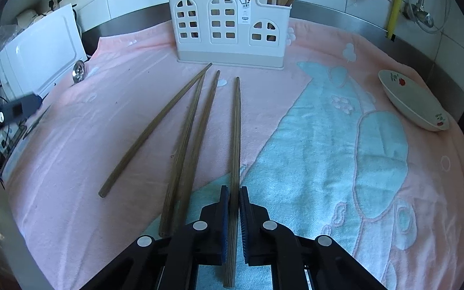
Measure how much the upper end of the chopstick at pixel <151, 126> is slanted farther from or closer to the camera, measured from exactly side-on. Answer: Farther by 35 degrees
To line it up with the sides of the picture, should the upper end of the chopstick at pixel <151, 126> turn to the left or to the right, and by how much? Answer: Turn it left by 40 degrees
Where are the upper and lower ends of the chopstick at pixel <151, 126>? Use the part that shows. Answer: <212, 63> and <101, 197>
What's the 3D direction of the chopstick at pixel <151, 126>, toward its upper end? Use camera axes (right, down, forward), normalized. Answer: (0.34, -0.73, 0.60)
